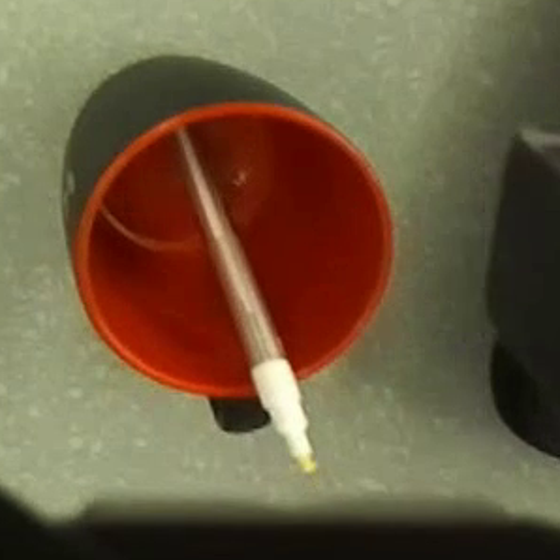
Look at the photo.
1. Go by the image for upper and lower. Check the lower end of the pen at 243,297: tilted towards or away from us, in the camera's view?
towards us
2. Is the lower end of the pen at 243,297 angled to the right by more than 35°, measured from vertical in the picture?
no
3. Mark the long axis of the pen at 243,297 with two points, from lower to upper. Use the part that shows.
309,474 and 180,132
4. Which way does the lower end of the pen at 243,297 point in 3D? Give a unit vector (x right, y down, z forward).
x=0.32, y=0.87, z=-0.37
